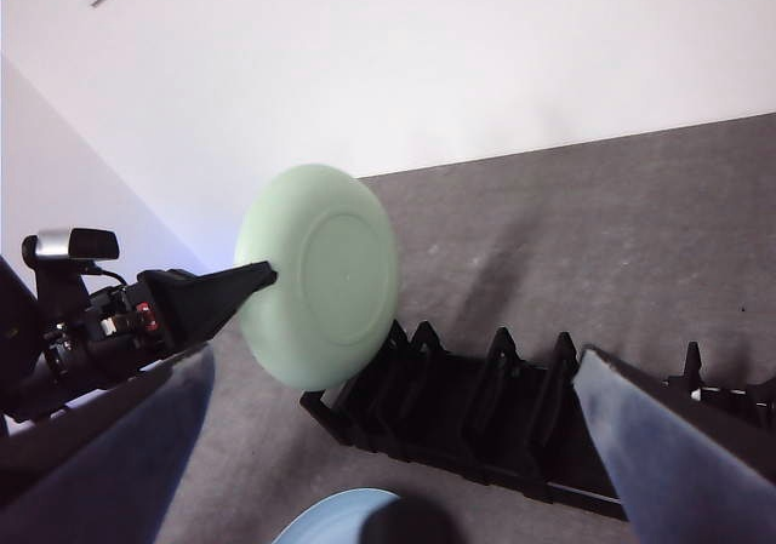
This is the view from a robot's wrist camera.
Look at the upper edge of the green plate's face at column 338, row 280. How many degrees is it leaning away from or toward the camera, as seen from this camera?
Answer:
Toward the camera by 2°
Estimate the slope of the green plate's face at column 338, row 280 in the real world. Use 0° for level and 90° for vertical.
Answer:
89°
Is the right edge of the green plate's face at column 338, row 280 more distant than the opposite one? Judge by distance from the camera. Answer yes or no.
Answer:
Yes
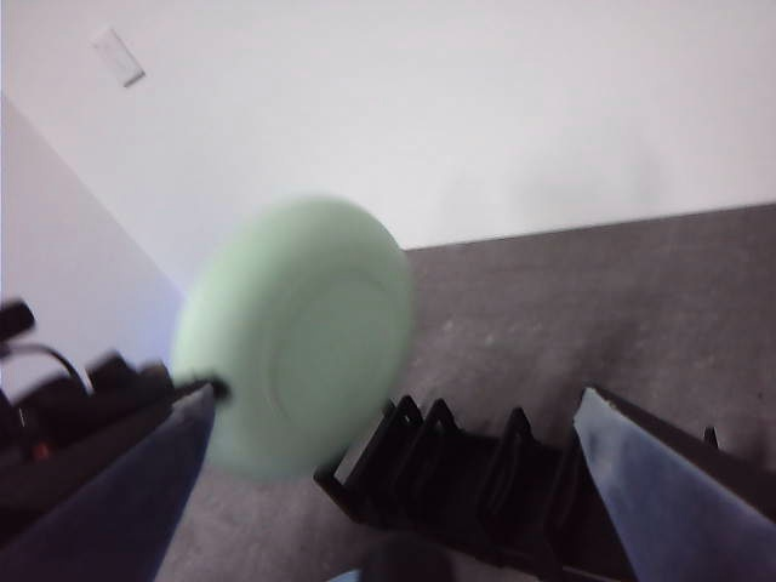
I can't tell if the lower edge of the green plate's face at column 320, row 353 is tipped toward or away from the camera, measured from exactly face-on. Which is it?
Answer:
Away from the camera
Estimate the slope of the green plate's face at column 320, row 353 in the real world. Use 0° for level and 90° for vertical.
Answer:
82°
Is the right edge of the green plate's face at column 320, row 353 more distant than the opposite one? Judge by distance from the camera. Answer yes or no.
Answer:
Yes
